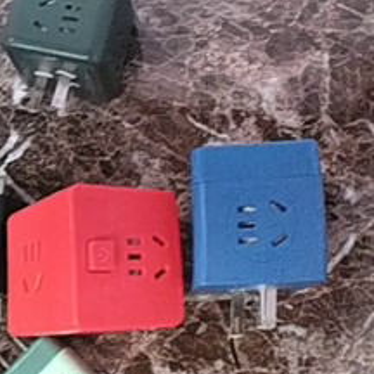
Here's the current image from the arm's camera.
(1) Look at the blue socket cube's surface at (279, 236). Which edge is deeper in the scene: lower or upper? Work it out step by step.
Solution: Normal (right, down, forward): [0.00, -0.23, -0.97]
Result: upper
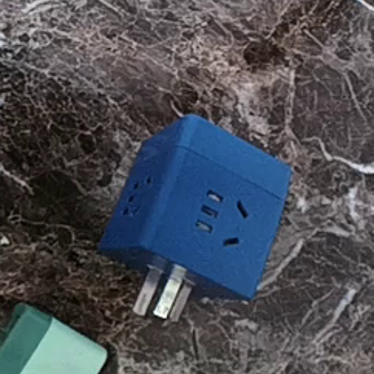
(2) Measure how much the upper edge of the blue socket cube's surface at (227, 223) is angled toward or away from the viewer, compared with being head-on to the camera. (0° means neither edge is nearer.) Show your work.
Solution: Normal (right, down, forward): [0.44, -0.14, -0.89]
Result: 5 deg away
